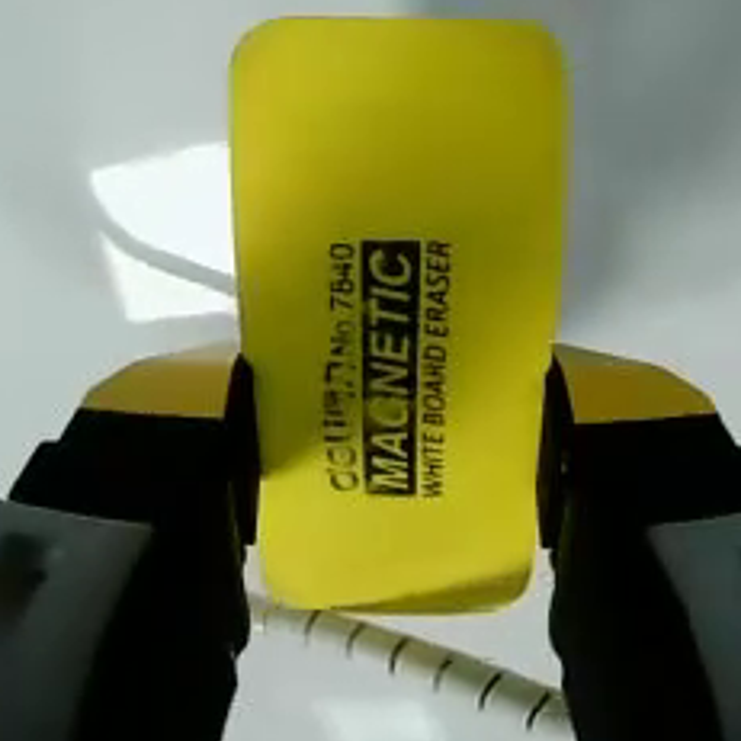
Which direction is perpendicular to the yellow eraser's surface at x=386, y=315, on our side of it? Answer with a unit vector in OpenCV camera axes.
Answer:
x=-0.04, y=0.39, z=-0.92
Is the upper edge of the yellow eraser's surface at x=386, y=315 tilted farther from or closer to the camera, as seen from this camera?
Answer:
Closer.
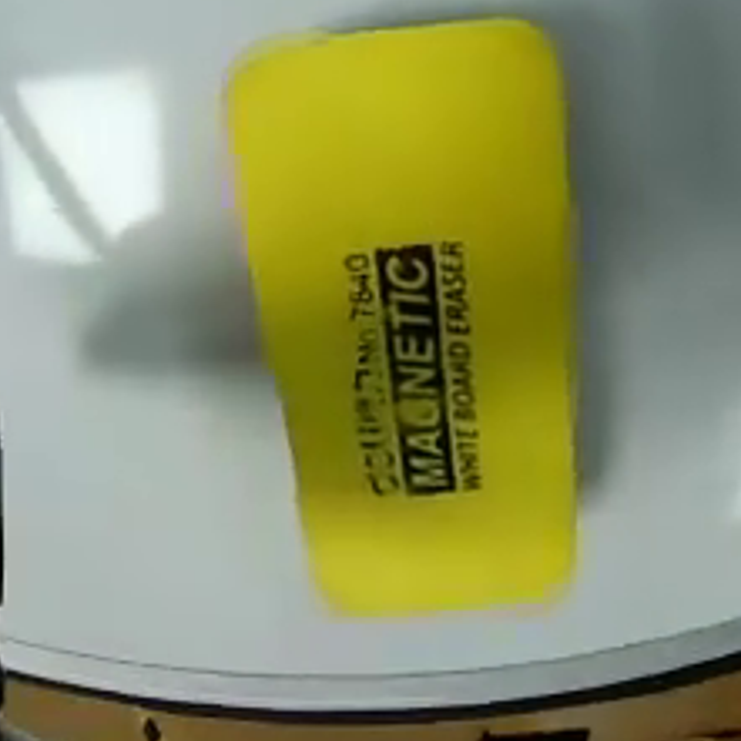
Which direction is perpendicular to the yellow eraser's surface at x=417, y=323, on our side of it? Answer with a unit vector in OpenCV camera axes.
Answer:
x=-0.07, y=0.44, z=-0.90
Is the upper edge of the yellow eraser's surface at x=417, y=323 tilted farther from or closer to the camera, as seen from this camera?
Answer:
Closer.
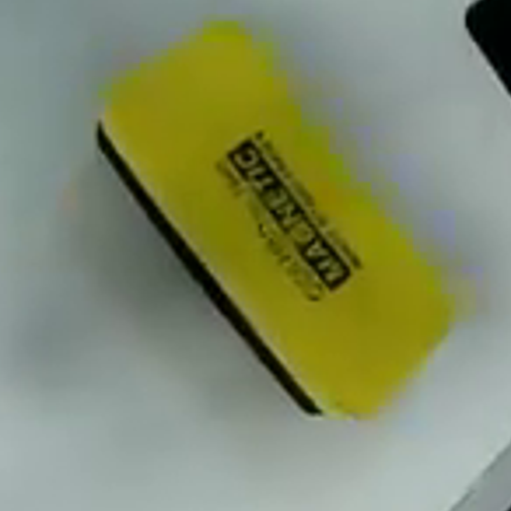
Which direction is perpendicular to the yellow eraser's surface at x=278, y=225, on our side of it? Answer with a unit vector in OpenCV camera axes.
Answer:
x=0.31, y=-0.15, z=-0.94
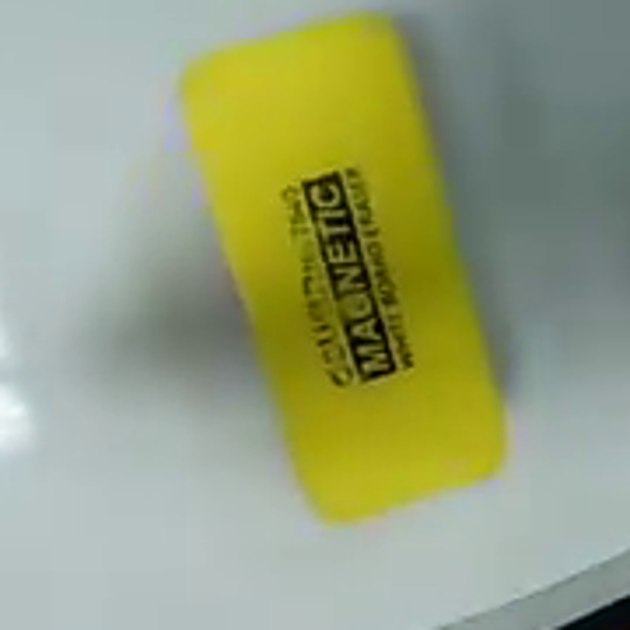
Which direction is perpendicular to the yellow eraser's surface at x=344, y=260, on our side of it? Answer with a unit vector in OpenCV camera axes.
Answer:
x=0.10, y=0.15, z=-0.98
